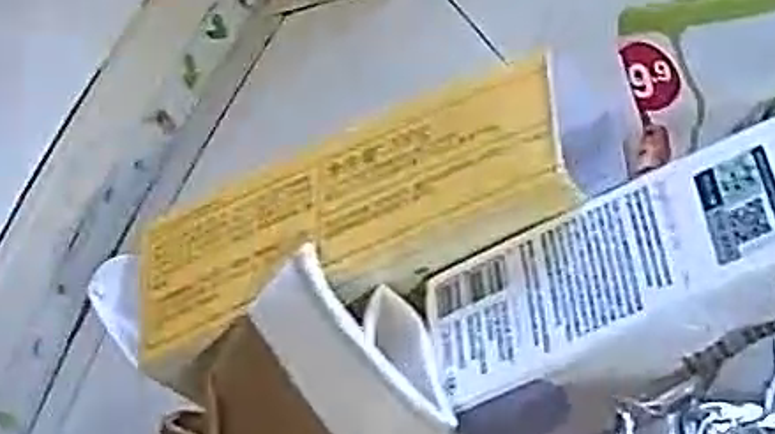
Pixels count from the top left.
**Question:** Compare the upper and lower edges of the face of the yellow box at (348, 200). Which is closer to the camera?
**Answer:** Lower

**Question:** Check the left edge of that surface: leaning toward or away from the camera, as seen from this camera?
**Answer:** Away

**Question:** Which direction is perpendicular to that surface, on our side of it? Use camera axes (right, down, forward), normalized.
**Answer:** [-0.51, -0.51, -0.69]

